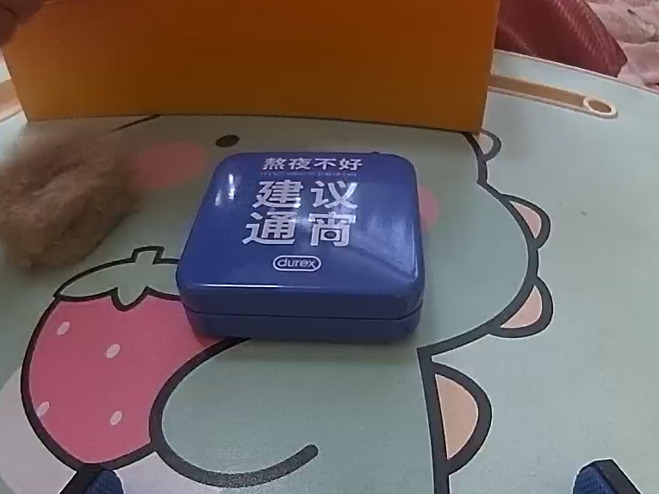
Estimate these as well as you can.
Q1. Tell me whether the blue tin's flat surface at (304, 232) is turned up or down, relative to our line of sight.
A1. up

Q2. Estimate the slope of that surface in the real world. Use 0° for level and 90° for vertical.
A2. 1°

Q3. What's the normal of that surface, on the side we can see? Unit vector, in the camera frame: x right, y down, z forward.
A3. (-0.04, -0.72, -0.69)

